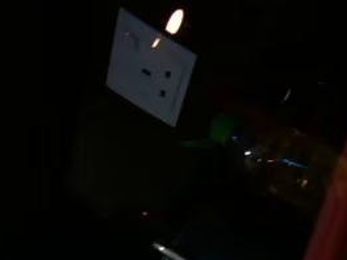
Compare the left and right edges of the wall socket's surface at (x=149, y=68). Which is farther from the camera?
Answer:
The left edge
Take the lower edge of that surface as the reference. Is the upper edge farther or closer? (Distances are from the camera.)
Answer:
Closer
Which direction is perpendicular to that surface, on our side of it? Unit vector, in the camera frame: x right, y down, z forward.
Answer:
(-0.49, 0.36, -0.80)
